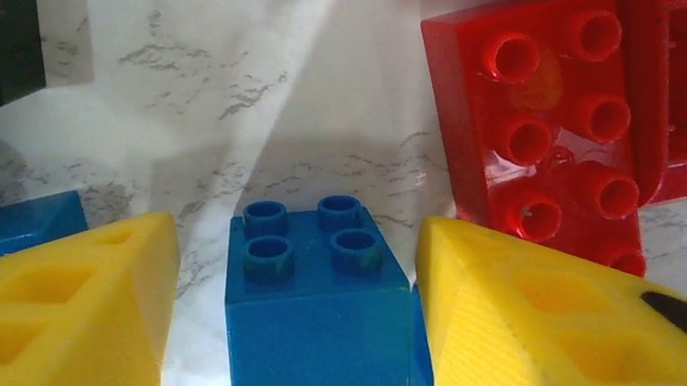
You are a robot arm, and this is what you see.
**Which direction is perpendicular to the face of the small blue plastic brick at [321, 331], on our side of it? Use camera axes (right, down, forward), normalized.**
(0.17, 0.38, -0.91)

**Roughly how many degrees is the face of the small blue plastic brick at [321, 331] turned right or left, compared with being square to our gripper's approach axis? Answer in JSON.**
{"direction": "right", "degrees": 6}

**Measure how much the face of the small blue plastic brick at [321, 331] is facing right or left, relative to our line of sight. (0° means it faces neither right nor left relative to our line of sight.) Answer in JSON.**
{"direction": "right", "degrees": 9}

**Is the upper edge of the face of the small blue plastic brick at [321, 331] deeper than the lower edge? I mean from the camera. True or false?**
False.

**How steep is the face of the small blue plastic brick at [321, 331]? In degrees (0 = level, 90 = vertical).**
1 degree.

